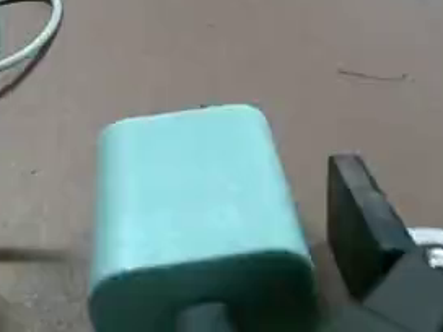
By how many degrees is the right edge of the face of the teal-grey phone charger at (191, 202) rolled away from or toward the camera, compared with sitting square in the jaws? 4° toward the camera.
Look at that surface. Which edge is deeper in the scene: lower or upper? The upper edge.
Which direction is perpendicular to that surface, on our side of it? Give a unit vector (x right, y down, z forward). [-0.05, -0.70, -0.71]
